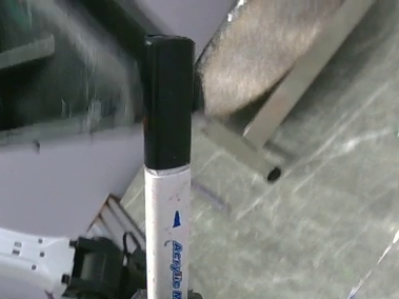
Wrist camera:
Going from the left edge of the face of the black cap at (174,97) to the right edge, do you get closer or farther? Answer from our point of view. Farther
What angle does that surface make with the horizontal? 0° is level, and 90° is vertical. 81°
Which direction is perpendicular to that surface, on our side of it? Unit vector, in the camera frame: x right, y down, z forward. [0.41, 0.09, -0.91]
